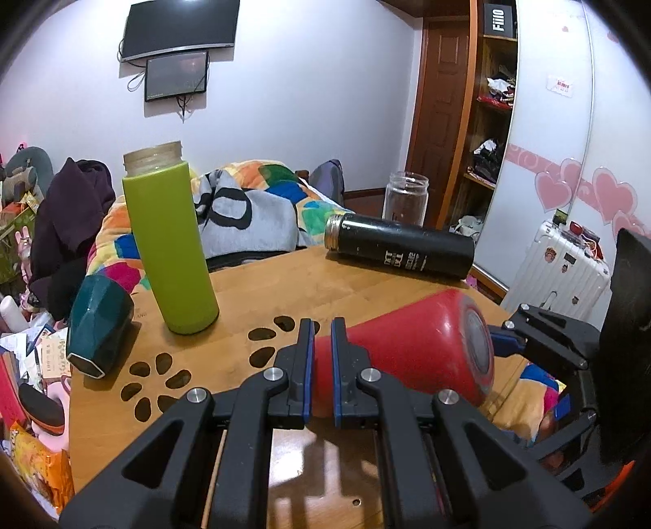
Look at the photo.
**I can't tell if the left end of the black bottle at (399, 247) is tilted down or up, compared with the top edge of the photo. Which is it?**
up

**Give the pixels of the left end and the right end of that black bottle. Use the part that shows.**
(325, 230) and (472, 266)

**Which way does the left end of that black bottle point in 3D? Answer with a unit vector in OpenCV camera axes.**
(-0.95, -0.23, 0.21)

